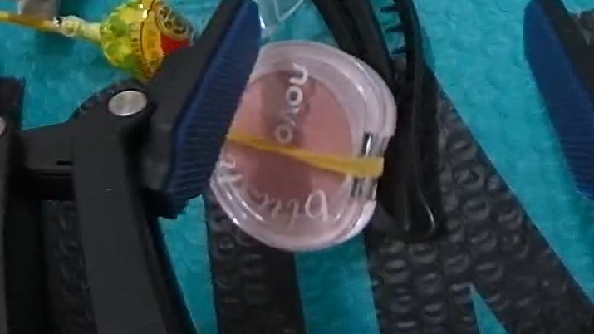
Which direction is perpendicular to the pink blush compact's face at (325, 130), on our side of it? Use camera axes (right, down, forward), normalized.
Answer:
(-0.42, 0.07, -0.90)
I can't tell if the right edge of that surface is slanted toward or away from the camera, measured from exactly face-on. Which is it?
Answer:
Toward the camera
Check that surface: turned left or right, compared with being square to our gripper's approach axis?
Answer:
Left
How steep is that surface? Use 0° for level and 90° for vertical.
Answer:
14 deg
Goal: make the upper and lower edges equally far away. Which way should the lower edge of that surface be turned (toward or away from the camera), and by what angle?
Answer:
Turn it toward the camera by 1 deg
